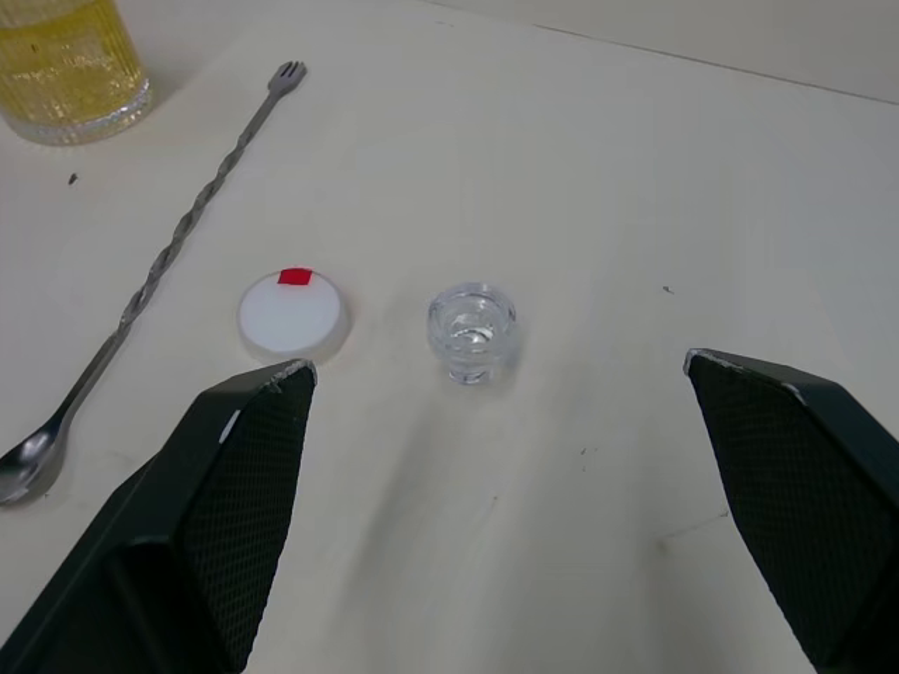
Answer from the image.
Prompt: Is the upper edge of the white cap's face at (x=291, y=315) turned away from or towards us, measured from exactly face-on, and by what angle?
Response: 28 deg away from us

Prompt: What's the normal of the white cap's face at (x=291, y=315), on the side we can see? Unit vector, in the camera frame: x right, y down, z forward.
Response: (-0.03, -0.42, -0.91)

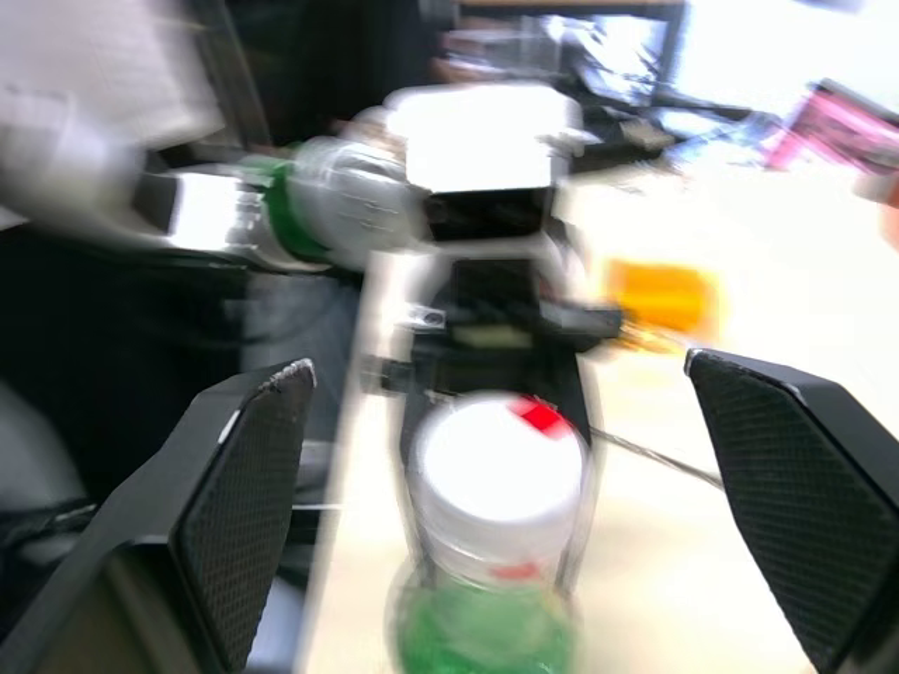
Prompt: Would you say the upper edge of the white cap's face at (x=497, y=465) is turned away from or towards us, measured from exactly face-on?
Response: Away from us

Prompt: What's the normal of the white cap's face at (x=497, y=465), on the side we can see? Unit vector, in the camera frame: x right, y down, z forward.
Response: (-0.08, -0.72, -0.69)

